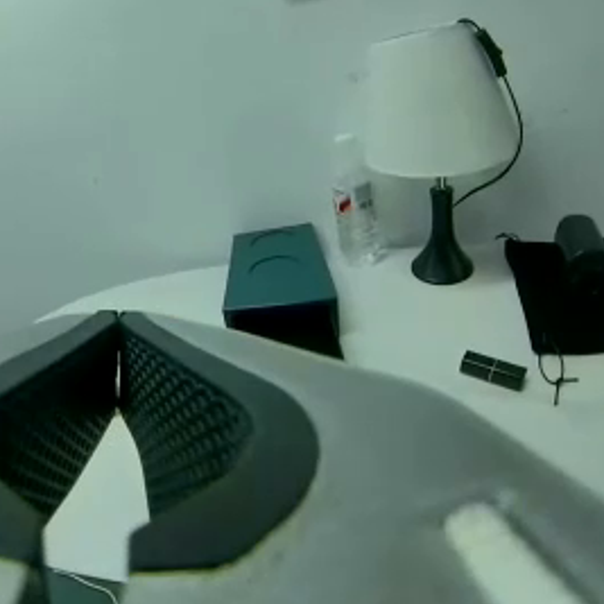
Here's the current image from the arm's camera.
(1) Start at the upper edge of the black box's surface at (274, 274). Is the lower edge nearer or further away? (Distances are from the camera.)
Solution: Nearer.
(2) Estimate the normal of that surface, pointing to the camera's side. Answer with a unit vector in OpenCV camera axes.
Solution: (-0.10, -0.80, -0.59)
